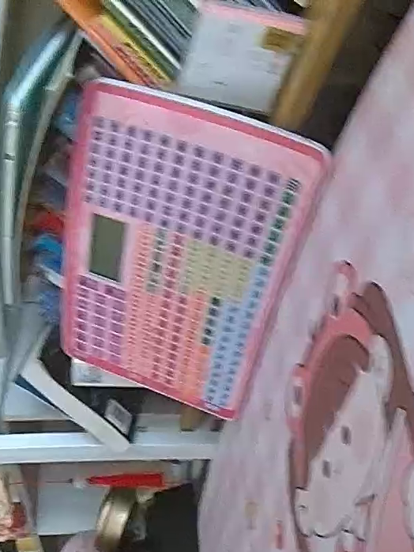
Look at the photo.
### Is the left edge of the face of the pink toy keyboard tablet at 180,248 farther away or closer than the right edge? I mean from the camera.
Farther away.

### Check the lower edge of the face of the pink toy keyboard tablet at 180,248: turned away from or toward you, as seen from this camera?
Away.

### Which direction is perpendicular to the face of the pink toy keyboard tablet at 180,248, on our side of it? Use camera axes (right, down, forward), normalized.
x=-0.40, y=0.51, z=-0.76

